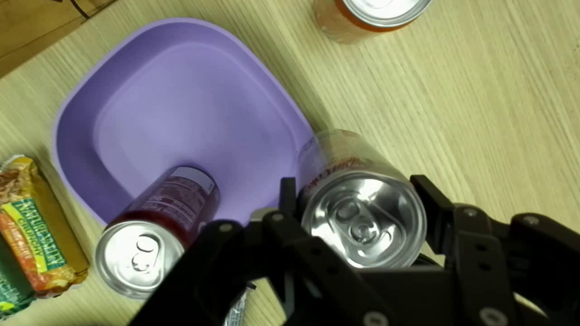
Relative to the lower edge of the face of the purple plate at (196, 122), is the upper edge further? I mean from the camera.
No

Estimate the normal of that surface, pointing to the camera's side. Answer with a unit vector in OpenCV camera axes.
(0.03, 0.27, -0.96)

